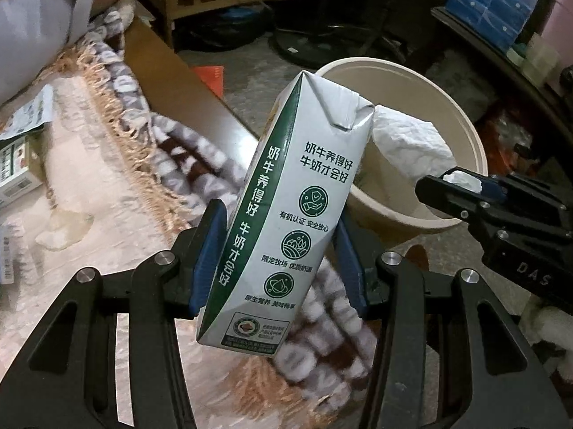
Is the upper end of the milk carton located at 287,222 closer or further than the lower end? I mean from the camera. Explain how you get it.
Ends: upper 337,82; lower 230,356
Axis, lower to upper (right, down, forward): [0.35, -0.93, -0.11]
Result: closer
